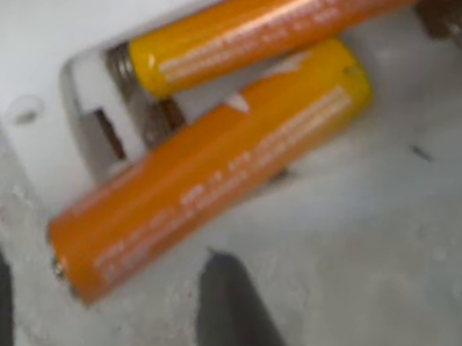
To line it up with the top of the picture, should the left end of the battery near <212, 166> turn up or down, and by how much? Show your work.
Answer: Ends: left <60, 274>; right <358, 62>
Result: Turn it up by 35°.
